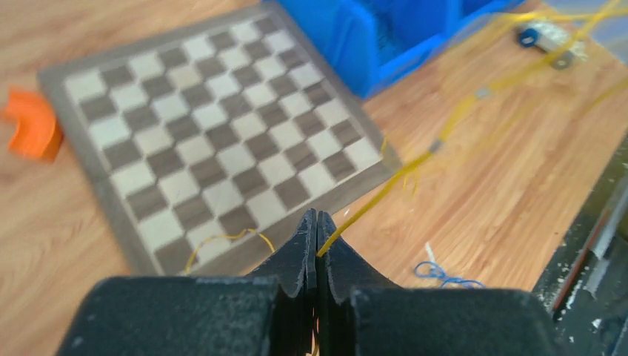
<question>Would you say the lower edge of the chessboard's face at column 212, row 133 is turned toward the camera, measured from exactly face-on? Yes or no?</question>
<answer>yes</answer>
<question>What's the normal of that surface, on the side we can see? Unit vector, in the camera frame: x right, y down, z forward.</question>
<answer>x=0.17, y=-0.38, z=-0.91</answer>
